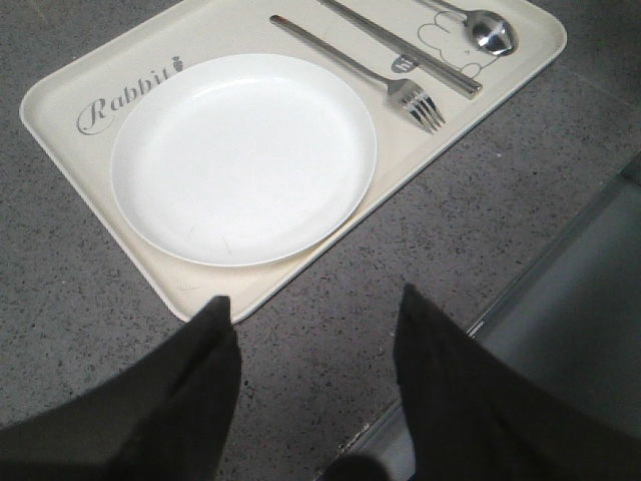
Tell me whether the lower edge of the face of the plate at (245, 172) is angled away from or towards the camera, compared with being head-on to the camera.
Towards
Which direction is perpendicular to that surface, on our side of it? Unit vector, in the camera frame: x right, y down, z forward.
[-0.05, -0.45, -0.89]
